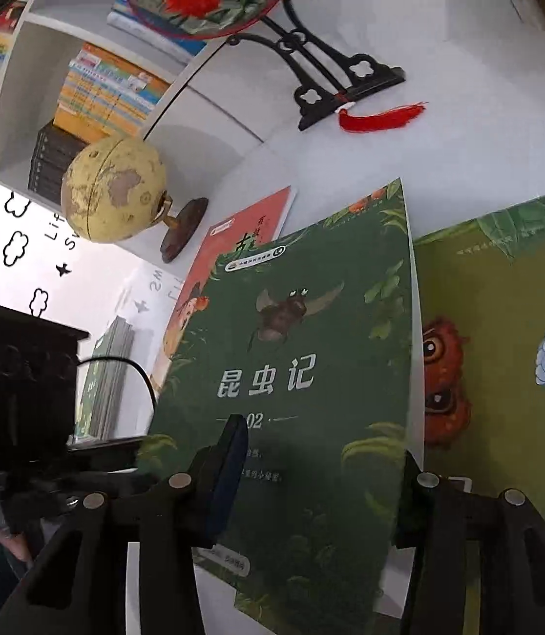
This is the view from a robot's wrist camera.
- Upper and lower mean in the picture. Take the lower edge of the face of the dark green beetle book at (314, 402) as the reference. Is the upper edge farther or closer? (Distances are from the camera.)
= farther
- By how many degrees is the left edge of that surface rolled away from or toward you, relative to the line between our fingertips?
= 35 degrees away from me
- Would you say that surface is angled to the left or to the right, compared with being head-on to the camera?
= to the left
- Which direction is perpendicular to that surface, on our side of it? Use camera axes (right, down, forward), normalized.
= [-0.63, -0.53, -0.57]
